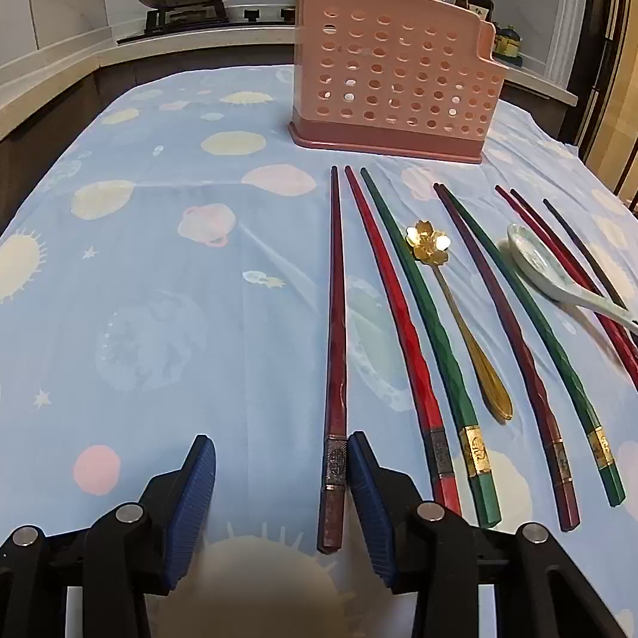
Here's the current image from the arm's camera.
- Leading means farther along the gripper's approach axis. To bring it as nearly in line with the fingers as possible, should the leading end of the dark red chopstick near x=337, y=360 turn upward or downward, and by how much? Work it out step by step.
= Ends: upper x=333, y=166; lower x=328, y=553
Axis, lower to upper (right, down, forward): x=0.03, y=-0.76, z=0.65
Fingers: x=-0.12, y=-0.19, z=0.97
Result: turn it down by 39 degrees
